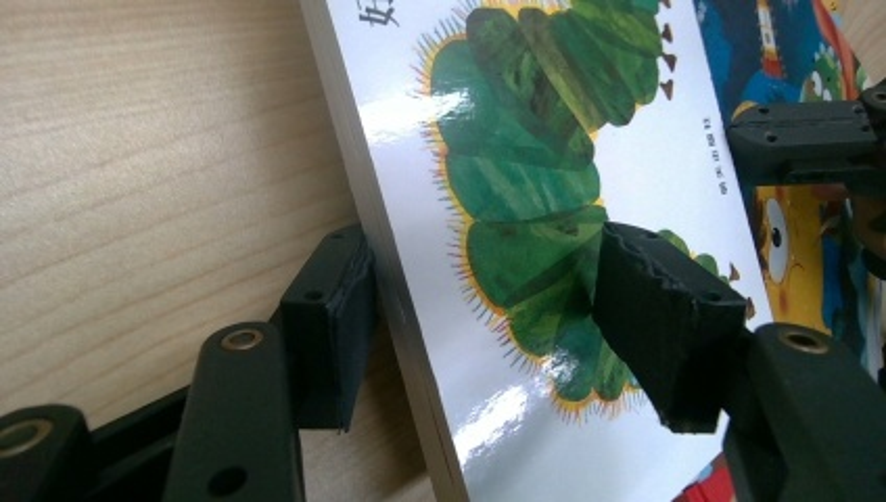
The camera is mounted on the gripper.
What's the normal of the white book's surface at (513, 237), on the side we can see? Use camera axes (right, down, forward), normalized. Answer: [0.50, -0.11, -0.86]
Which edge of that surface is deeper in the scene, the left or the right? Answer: The right edge.
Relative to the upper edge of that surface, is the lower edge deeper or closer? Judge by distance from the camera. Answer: Closer.
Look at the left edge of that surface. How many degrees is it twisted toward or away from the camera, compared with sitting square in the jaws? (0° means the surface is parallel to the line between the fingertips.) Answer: Toward the camera by 30 deg.
